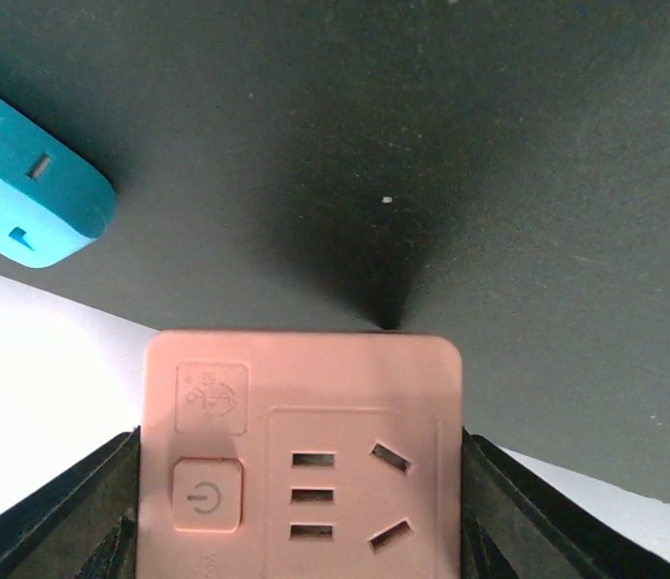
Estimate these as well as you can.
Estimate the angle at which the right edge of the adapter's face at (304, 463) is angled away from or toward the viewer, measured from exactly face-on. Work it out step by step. Normal (right, down, forward): x=0.06, y=-0.15, z=-0.99
Result: 0°
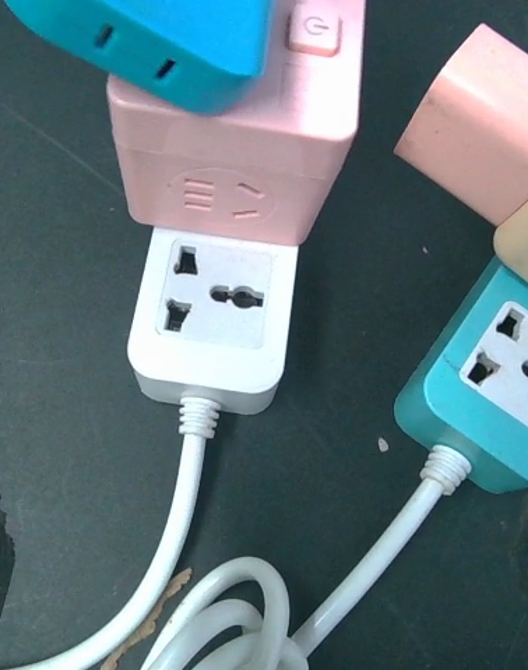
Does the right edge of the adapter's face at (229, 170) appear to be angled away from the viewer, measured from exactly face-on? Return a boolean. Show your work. Normal (right, down, forward): x=-0.14, y=0.93, z=-0.34
Result: false
